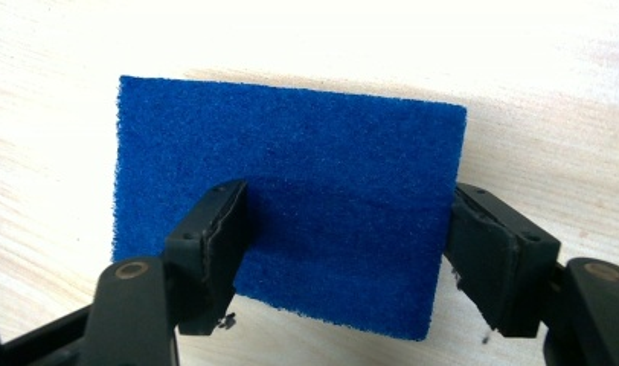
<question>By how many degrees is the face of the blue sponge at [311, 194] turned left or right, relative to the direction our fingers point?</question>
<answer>Left by 14°.</answer>
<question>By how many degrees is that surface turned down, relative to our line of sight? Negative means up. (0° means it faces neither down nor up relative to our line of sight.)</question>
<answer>8</answer>
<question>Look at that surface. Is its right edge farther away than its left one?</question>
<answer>No.</answer>
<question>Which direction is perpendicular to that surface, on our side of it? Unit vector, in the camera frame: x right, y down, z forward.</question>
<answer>[-0.24, 0.10, -0.96]</answer>
